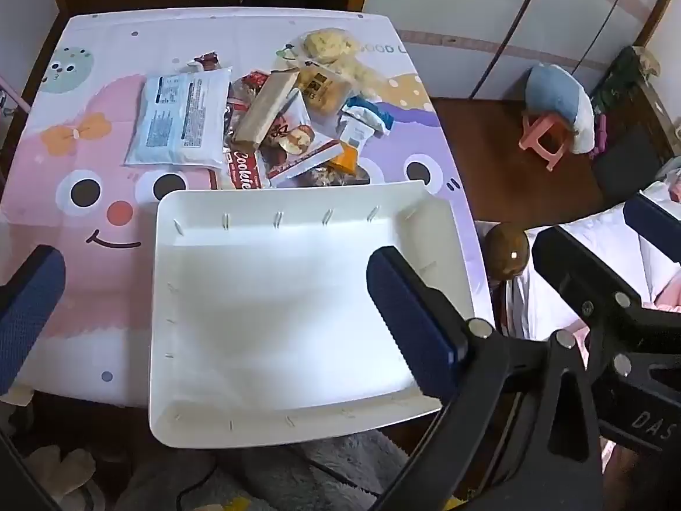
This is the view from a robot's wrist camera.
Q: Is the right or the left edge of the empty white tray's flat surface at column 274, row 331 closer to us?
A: The left edge
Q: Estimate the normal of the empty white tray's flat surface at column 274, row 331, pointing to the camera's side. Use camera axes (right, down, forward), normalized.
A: x=0.30, y=-0.29, z=-0.91
